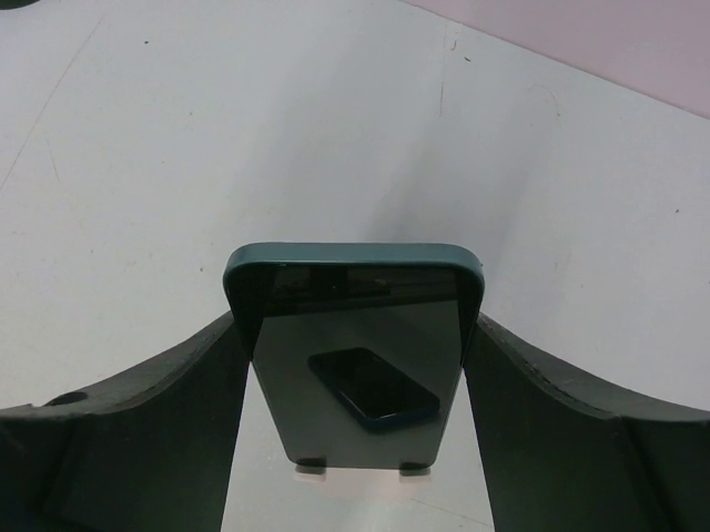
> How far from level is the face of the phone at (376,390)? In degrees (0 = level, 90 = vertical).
54°.
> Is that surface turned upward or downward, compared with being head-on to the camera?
Down.
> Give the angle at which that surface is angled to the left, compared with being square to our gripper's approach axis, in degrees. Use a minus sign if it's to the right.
0
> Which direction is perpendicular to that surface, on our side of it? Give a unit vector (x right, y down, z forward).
[-0.01, 0.70, -0.71]
